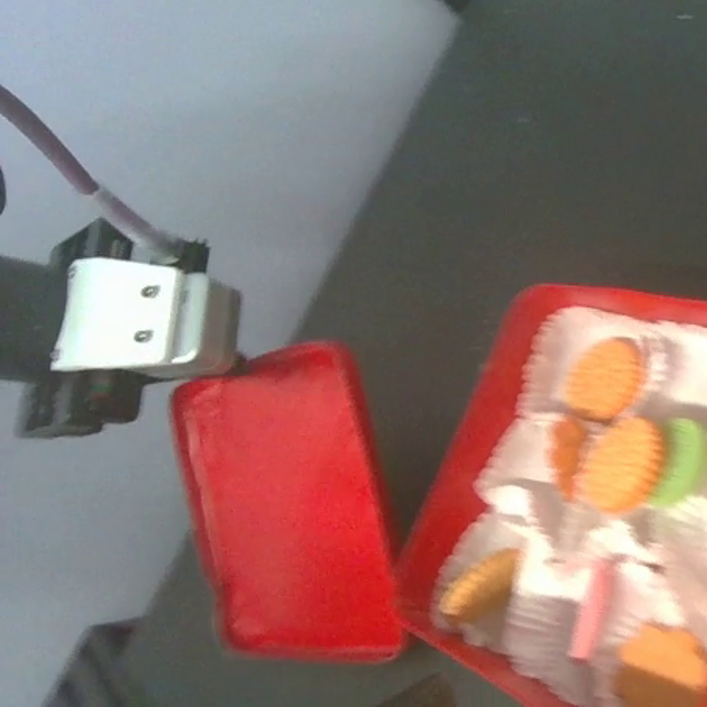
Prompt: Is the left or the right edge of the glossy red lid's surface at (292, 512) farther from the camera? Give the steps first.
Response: Normal (right, down, forward): [-0.72, 0.13, -0.68]
Result: left

